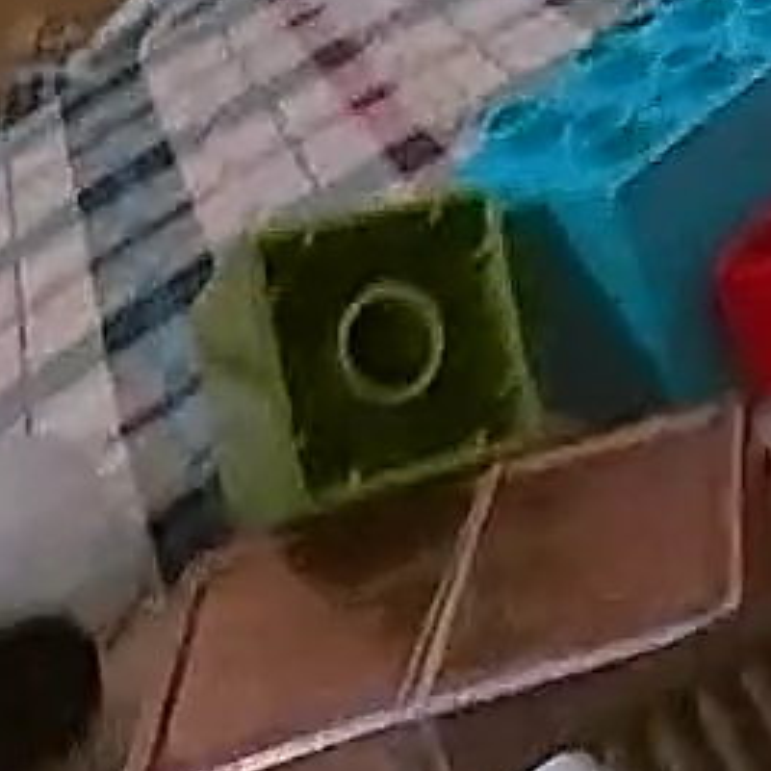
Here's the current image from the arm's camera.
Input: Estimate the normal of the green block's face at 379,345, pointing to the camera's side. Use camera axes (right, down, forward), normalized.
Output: [0.32, -0.11, -0.94]
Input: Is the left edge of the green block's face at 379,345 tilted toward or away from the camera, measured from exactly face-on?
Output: Toward
